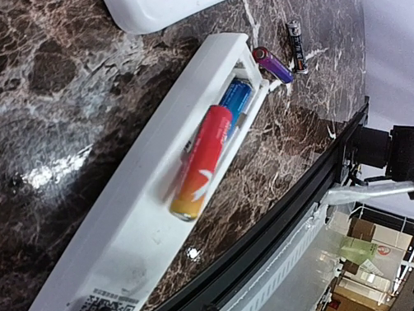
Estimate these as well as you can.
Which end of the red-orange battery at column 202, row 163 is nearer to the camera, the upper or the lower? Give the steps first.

Ends: upper column 220, row 105; lower column 183, row 220
Axis, lower to upper (right, down, forward): (0.30, -0.91, 0.28)
Result: Lower

